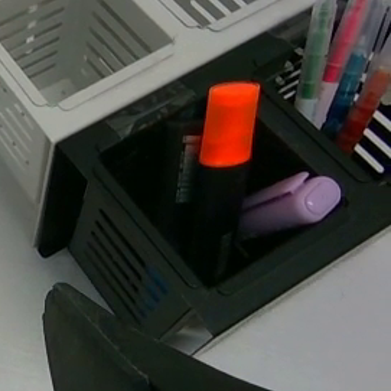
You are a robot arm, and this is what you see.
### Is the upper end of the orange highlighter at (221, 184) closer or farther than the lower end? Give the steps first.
Ends: upper (237, 82); lower (205, 283)
Axis, lower to upper (right, down, forward): (0.11, -0.91, -0.41)
Result: closer

